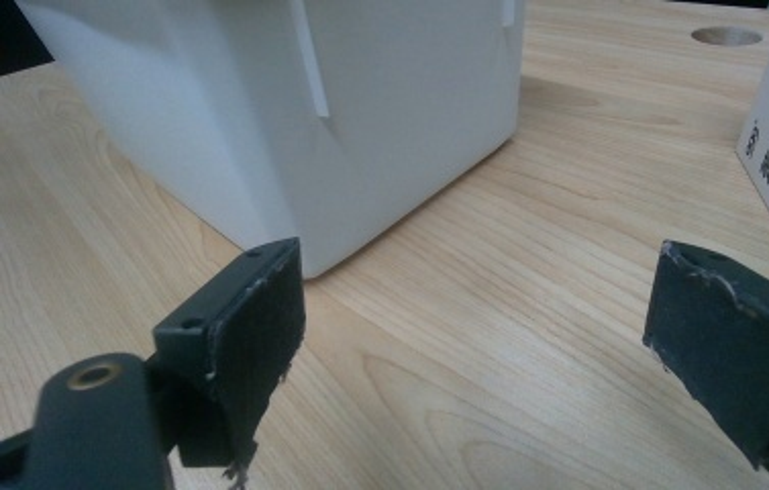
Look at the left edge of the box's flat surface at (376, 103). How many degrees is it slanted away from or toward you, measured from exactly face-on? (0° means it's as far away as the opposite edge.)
toward by 43°
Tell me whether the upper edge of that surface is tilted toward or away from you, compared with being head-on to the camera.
toward
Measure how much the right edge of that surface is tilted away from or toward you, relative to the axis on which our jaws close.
away by 48°
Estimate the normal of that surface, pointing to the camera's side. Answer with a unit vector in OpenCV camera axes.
(0.68, 0.41, -0.61)
